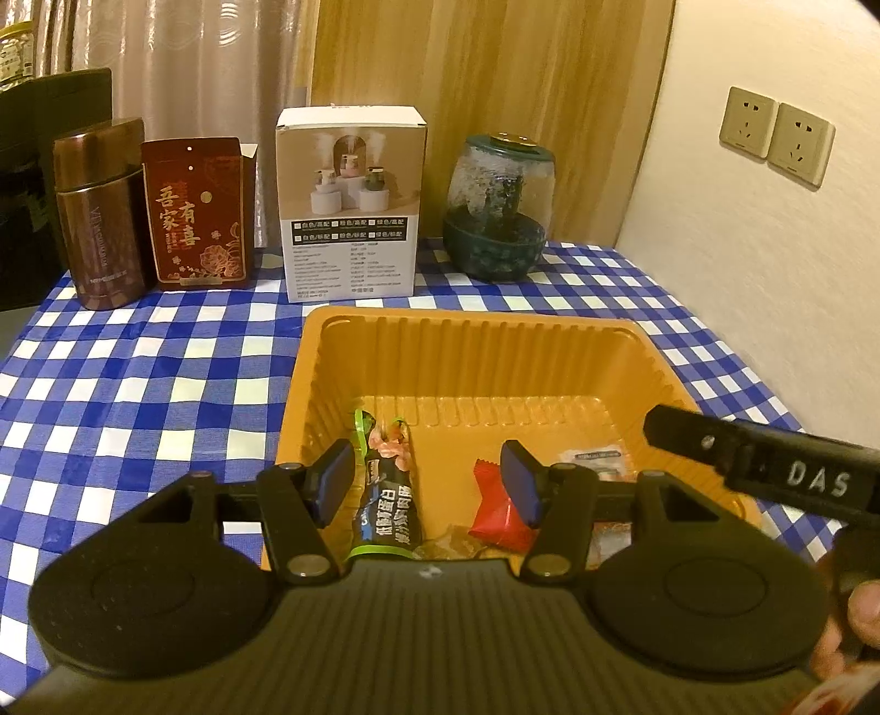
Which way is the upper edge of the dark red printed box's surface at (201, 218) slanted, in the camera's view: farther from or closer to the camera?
closer
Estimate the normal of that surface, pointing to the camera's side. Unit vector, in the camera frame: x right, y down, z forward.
(0.26, 0.64, -0.72)
